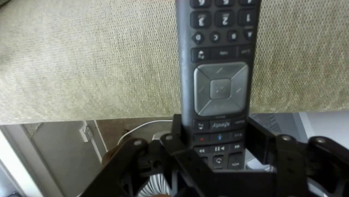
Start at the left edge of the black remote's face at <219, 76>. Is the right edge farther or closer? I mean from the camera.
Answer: farther
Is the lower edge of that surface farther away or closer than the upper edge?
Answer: farther away
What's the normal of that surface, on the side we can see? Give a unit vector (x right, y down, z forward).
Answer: [0.10, 0.34, -0.93]
